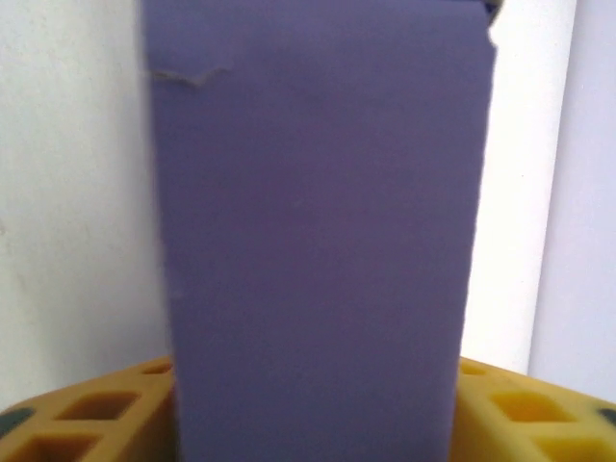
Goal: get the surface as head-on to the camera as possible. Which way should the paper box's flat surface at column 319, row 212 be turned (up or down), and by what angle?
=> Turn it 10° up
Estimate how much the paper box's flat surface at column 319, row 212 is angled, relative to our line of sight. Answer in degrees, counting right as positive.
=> 8
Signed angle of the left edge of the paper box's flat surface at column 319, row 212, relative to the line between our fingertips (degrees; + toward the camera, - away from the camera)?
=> 7
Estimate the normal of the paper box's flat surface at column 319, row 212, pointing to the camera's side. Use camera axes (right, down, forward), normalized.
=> (0.10, 0.22, -0.97)
